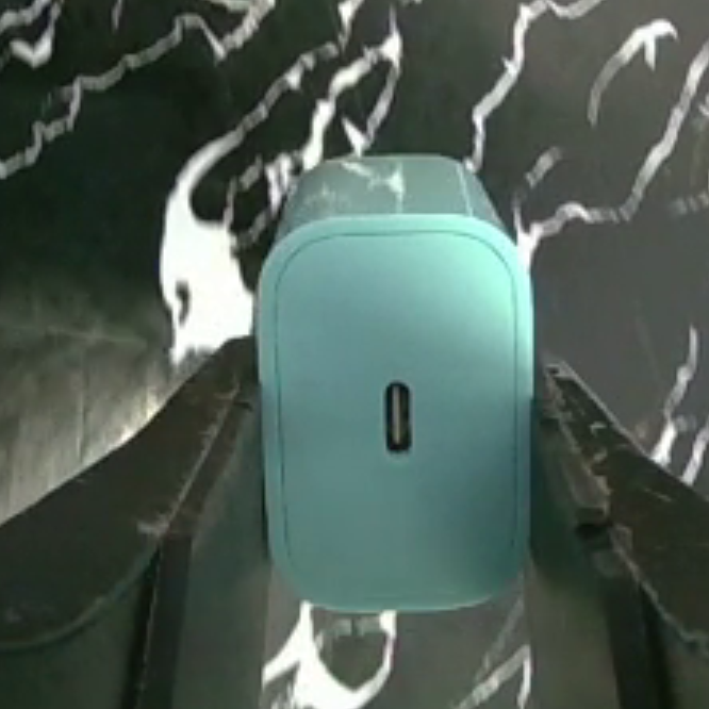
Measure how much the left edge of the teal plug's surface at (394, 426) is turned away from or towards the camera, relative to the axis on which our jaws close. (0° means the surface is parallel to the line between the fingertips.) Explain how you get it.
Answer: Normal (right, down, forward): [-0.01, 0.31, -0.95]
Line between the fingertips: [1.00, 0.01, -0.05]
Result: Towards by 2°.
